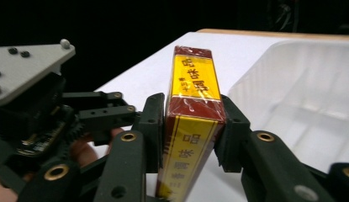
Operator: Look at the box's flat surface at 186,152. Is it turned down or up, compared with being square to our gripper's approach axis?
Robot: down
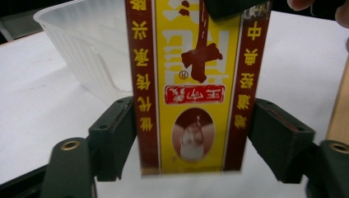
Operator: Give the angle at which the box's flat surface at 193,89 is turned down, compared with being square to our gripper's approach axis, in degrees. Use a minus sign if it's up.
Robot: 2
